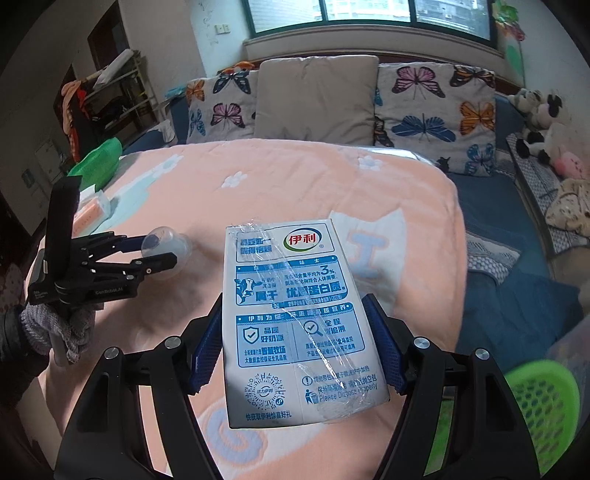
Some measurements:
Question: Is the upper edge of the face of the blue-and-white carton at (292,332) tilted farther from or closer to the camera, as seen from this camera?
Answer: farther from the camera

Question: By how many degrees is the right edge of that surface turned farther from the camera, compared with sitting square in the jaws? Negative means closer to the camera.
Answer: -1

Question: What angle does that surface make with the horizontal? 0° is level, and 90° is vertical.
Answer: 9°

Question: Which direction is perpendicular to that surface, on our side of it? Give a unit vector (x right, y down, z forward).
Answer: x=-0.01, y=-0.64, z=-0.77

